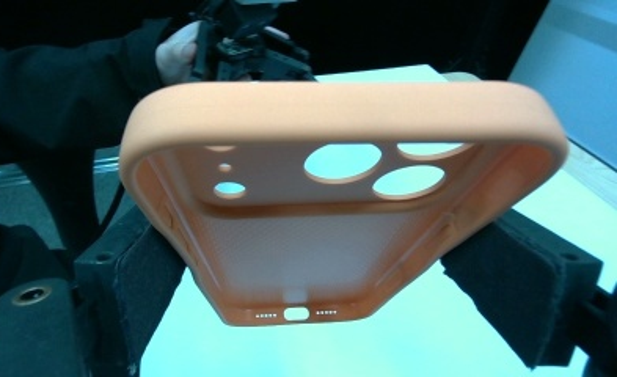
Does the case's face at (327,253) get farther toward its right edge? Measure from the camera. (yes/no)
Yes
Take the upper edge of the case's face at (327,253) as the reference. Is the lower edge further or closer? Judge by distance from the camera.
Further
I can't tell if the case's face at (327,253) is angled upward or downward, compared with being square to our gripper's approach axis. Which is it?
Down
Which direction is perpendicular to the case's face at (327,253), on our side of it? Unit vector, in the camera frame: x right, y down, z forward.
(0.07, 0.84, -0.54)
